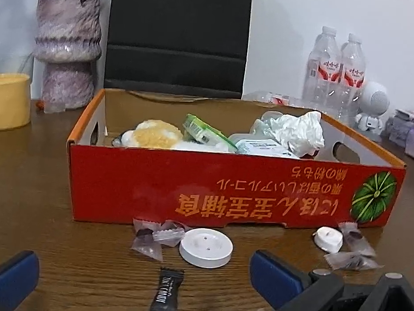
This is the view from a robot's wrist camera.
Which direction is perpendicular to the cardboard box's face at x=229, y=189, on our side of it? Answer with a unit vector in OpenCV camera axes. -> [0.17, 0.41, -0.90]
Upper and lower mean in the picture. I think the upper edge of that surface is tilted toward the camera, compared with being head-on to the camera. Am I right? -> yep
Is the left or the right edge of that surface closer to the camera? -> left
